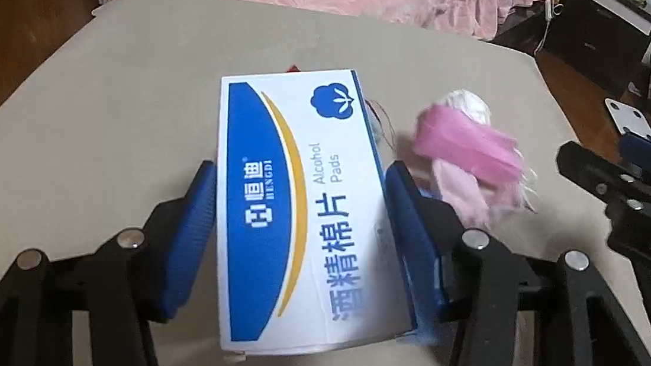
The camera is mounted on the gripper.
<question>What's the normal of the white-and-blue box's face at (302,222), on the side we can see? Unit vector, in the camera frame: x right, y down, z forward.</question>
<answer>(0.07, -0.47, -0.88)</answer>
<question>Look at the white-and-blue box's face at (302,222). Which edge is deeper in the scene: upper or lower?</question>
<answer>upper</answer>
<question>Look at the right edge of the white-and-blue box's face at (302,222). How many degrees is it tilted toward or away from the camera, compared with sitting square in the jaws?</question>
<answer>1 deg away</answer>
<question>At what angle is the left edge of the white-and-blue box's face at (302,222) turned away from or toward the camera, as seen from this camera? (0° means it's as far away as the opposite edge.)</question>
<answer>1 deg toward</answer>
